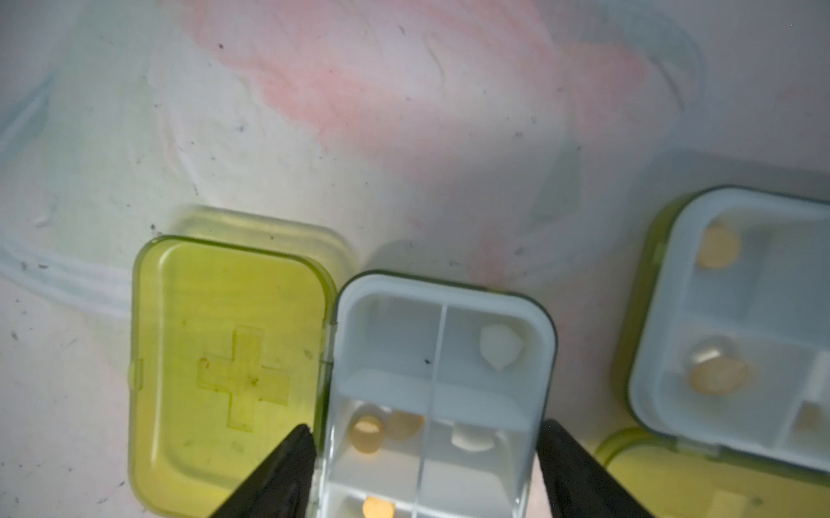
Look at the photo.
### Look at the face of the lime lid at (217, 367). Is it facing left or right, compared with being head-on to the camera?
left

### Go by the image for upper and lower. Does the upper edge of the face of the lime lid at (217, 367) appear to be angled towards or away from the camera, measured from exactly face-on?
towards

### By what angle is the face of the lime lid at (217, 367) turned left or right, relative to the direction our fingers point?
7° left

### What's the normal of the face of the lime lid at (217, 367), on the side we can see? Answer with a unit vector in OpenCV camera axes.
[-0.12, 0.08, -0.99]

